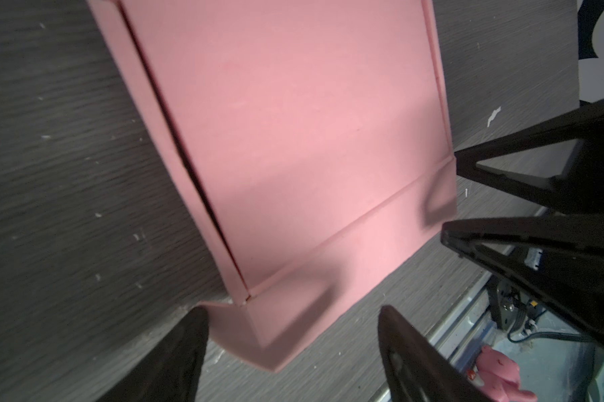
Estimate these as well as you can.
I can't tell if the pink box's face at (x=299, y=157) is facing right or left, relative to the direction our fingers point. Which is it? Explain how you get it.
Normal (right, down, forward): [0.50, 0.11, -0.86]
Fingers: [-0.06, -0.48, 0.87]
Result: right
